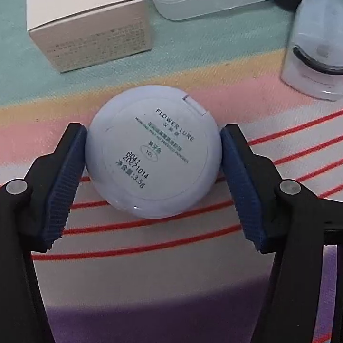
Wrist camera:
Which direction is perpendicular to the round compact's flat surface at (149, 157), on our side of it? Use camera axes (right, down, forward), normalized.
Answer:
x=-0.01, y=0.07, z=-1.00
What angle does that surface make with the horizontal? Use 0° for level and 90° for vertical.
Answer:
9°
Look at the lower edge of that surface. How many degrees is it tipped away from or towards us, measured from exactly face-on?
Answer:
away by 1°
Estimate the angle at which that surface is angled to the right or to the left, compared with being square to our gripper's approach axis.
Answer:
left by 6°
